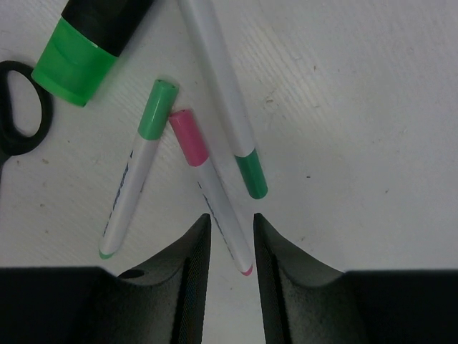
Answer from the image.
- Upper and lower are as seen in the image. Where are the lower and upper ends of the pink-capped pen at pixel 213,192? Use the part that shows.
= 250,274 and 178,111
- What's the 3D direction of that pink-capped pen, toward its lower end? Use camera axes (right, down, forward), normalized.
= [0.32, 0.82, 0.48]
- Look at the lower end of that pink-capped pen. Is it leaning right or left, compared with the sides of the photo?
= right
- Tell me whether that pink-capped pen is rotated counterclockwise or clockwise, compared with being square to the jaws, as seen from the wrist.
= counterclockwise
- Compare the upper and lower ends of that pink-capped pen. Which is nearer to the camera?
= upper
